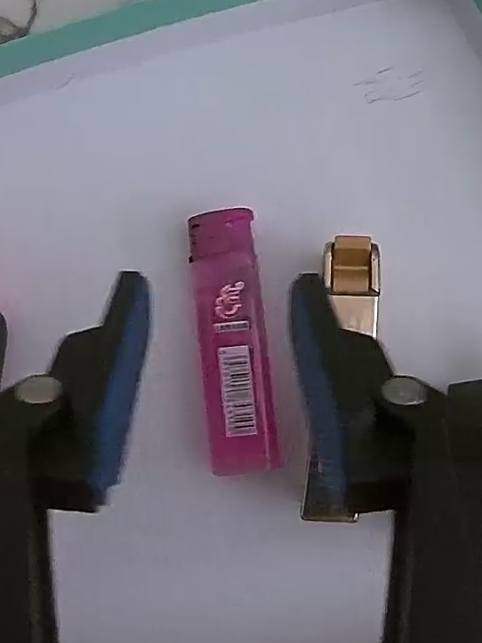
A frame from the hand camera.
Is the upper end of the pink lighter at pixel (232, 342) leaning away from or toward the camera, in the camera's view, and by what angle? 4° away from the camera
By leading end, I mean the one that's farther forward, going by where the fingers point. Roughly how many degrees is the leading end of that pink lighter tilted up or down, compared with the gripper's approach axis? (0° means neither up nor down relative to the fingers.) 50° up
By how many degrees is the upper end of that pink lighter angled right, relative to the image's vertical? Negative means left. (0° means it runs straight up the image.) -6
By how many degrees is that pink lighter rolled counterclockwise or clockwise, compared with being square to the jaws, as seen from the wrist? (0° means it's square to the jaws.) 7° counterclockwise
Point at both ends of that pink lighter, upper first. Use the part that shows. (219, 209) and (246, 473)
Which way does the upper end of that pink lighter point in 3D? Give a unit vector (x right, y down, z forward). [-0.11, -0.99, 0.10]
